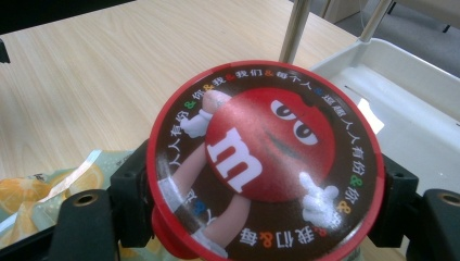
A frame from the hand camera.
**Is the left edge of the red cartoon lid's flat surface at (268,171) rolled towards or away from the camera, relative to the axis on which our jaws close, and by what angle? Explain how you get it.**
Normal (right, down, forward): x=0.08, y=-0.49, z=-0.87
Line between the fingertips: x=1.00, y=0.01, z=0.01
Result: towards by 4°

